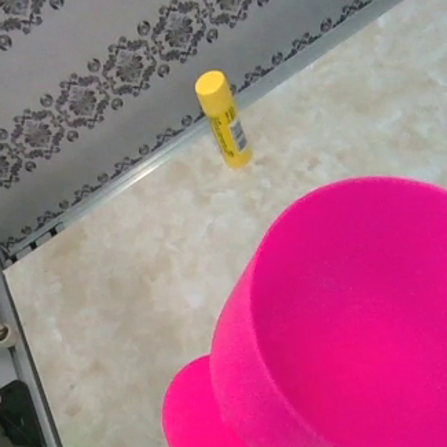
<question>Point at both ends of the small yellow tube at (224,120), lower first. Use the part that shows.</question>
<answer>(242,165) and (205,73)</answer>
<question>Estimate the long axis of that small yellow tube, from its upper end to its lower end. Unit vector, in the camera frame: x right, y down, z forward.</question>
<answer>x=0.28, y=0.55, z=0.79</answer>
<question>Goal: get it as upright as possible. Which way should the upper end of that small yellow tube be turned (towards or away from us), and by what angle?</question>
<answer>Turn it towards us by 2 degrees.</answer>
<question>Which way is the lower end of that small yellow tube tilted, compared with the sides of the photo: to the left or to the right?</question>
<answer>To the right.</answer>
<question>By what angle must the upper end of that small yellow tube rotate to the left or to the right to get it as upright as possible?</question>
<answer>Turn it to the right by 1 degree.</answer>
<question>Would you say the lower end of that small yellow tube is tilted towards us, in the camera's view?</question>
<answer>No.</answer>
